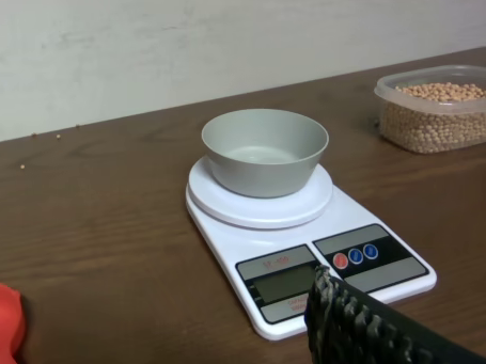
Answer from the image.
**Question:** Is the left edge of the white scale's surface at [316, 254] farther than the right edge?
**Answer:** Nope

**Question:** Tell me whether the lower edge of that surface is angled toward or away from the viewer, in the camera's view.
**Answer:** Toward

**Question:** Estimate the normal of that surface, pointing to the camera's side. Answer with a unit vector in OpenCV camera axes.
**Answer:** (0.10, -0.77, -0.63)

